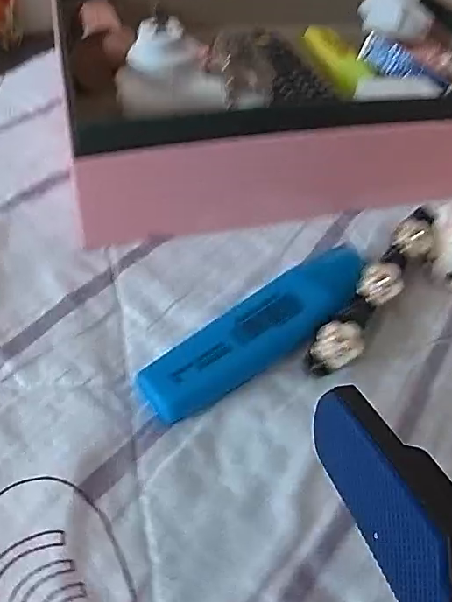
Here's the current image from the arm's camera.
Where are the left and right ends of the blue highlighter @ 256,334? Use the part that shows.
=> 148,407 and 360,256
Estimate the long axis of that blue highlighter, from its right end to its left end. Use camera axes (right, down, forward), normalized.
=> [-0.76, 0.49, -0.42]
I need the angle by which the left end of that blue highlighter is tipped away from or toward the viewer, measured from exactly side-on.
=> 27 degrees toward
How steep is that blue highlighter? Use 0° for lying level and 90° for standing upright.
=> 5 degrees
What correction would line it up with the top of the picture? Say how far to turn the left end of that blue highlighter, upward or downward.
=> Turn it 35 degrees up
